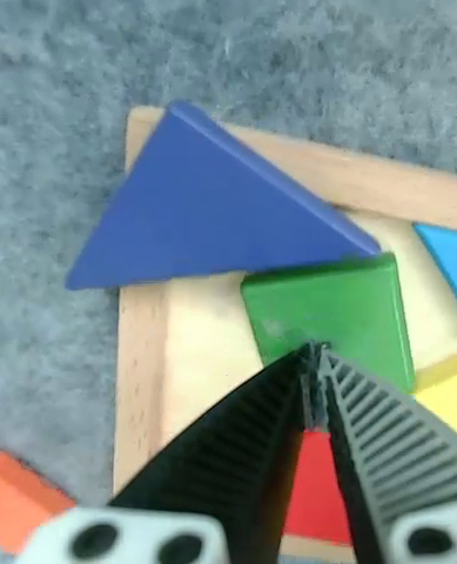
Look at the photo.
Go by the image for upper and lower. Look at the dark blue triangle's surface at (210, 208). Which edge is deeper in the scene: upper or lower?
Lower
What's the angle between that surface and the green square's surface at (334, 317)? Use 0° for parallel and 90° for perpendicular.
3 degrees
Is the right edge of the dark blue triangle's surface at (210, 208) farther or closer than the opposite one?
Closer
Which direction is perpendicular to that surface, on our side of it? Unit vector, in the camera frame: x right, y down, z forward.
(-0.26, 0.45, -0.85)
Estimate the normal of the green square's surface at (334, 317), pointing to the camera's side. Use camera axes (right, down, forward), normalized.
(-0.21, 0.44, -0.87)
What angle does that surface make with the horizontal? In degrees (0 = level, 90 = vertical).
1 degree
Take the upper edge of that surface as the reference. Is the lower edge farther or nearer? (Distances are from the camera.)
Farther
